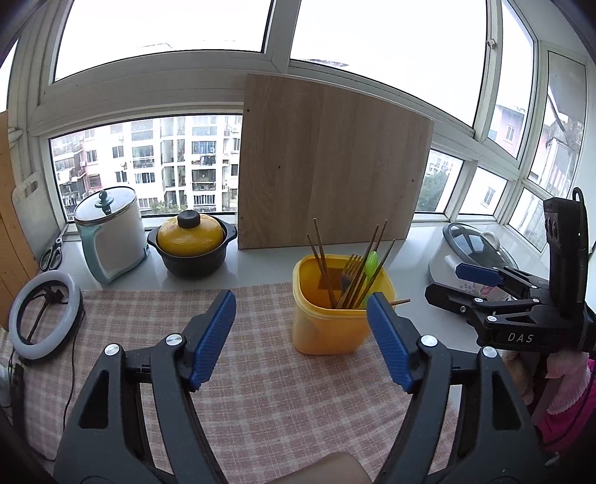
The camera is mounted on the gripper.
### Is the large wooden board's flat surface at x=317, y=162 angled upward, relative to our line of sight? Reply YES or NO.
NO

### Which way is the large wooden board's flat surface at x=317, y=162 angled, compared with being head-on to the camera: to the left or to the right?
To the right

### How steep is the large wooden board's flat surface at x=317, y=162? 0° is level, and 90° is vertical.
83°

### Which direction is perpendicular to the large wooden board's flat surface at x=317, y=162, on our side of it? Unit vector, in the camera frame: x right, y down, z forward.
(0.30, 0.48, -0.82)

